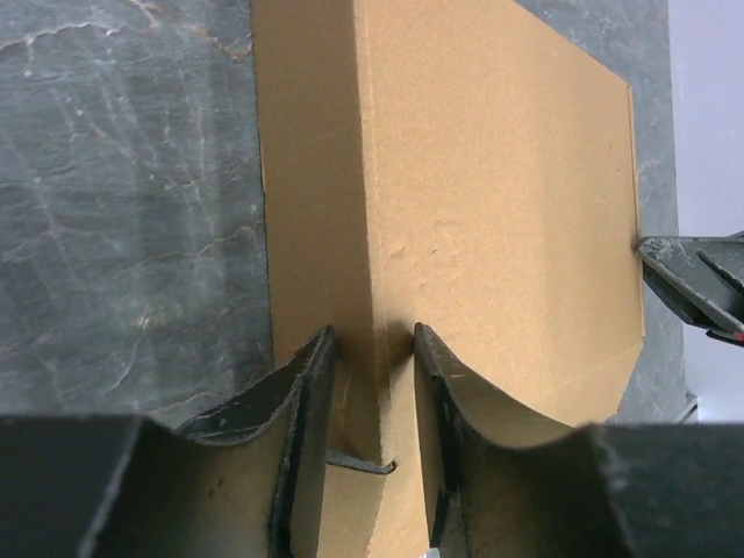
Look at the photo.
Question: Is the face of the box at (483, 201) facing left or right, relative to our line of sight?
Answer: Right.

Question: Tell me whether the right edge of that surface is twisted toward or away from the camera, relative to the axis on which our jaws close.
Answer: Away.

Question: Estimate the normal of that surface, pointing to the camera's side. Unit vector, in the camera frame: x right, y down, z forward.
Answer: [0.68, -0.03, -0.73]

